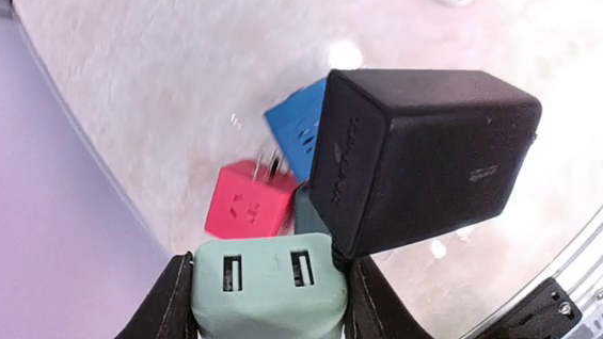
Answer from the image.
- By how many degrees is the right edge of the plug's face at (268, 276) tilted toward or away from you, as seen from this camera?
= away by 1 deg
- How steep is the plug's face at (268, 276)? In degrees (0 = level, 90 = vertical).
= 60 deg
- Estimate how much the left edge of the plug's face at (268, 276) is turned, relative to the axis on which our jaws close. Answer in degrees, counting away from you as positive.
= -2
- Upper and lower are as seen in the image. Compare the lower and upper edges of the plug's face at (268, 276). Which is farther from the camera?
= upper
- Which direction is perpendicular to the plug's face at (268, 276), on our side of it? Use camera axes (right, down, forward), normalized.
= x=0.06, y=-0.75, z=-0.66
